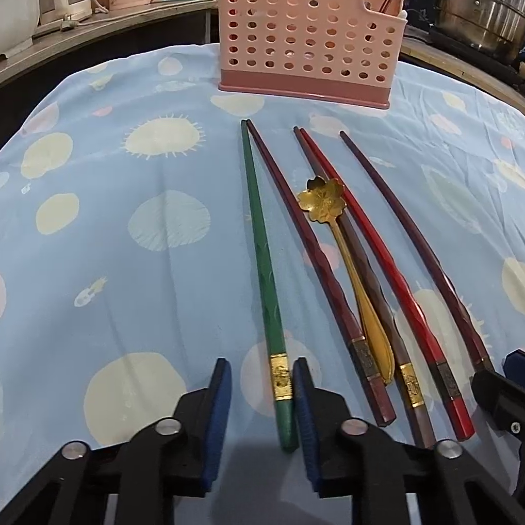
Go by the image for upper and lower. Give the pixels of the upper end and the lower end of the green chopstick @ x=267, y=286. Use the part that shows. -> x=242, y=120 and x=291, y=452
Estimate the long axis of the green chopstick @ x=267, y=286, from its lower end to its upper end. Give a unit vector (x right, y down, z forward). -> (-0.11, -0.79, 0.60)
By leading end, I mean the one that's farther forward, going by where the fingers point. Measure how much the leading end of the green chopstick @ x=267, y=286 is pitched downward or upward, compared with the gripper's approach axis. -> up by 41 degrees
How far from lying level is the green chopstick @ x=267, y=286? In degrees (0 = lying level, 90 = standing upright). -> 0 degrees
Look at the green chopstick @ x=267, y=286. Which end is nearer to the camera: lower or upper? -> lower
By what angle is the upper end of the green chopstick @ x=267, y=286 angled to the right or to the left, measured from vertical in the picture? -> left by 8 degrees
